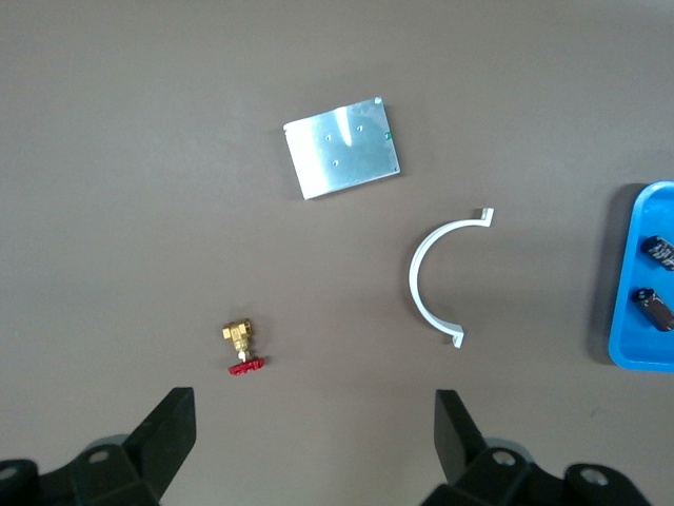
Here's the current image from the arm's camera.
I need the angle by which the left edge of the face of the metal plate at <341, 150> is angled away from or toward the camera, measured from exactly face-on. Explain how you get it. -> Normal (right, down, forward): x=-0.03, y=0.16, z=-0.99
Result: away by 1°
